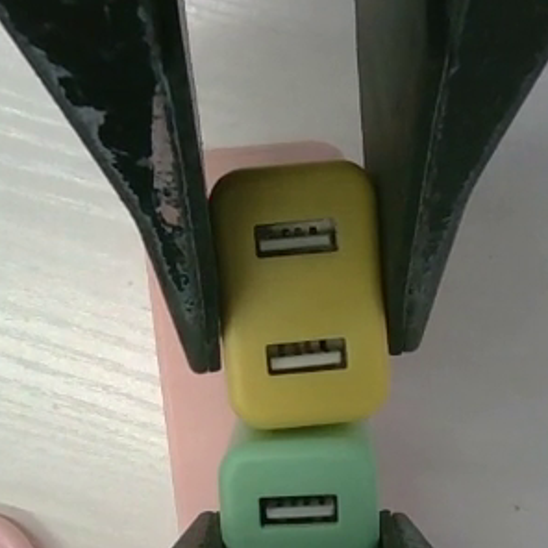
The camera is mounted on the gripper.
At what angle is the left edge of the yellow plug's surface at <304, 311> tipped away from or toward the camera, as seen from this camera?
0 deg.

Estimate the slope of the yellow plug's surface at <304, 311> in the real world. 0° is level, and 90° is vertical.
3 deg.

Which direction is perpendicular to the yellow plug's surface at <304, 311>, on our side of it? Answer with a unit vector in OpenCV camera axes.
[-0.03, -0.02, -1.00]

